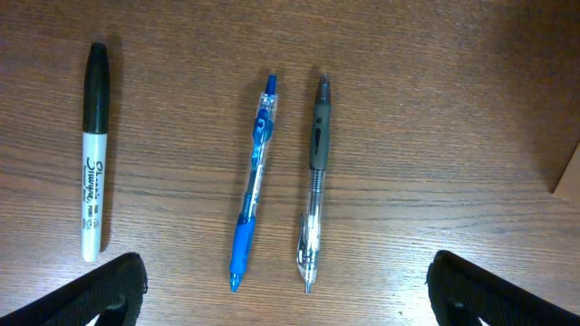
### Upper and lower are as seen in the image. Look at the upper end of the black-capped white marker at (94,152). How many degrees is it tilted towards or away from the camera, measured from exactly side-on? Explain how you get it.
Ends: upper (98,42); lower (91,260)
Axis, lower to upper (right, down, forward): (0.17, -0.96, -0.21)
Result: towards by 15 degrees

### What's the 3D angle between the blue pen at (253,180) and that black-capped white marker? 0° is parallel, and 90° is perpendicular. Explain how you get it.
Ends: lower (234,291); upper (272,75)
Axis, upper to lower (right, down, forward): (-0.19, 0.96, 0.22)
Other ends: upper (98,42); lower (91,260)
Other axis, lower to upper: (0.17, -0.96, -0.21)
Result: 1 degree

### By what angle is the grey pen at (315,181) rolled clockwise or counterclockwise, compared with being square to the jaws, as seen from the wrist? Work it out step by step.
Ends: upper (326,73); lower (304,292)
Axis, lower to upper (right, down, forward): (0.07, -0.97, -0.24)
Fingers: (0.01, -0.44, 0.90)
Result: clockwise by 4 degrees

